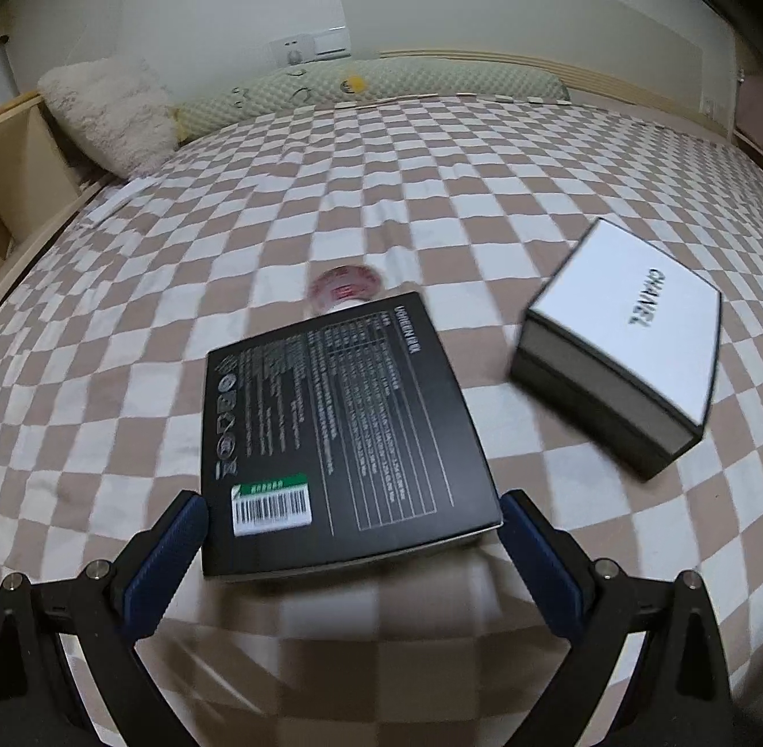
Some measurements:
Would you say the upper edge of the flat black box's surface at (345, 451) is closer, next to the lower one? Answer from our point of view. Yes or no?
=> no
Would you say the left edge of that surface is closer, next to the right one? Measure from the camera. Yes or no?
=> no
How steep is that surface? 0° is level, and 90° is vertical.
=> 2 degrees
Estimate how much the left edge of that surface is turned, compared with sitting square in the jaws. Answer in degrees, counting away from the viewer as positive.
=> 12
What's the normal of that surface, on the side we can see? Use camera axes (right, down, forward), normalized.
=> (-0.12, -0.54, -0.83)
